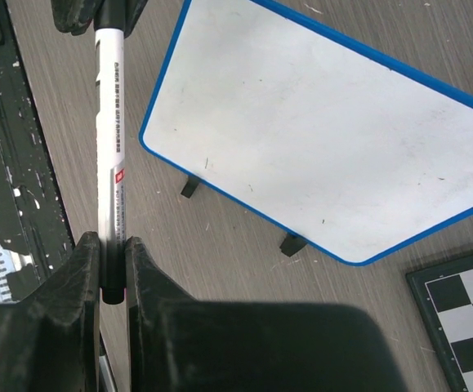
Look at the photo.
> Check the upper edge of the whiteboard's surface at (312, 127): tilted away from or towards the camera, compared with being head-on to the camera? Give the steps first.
Normal (right, down, forward): [-0.30, 0.68, -0.67]
Result: Towards the camera.
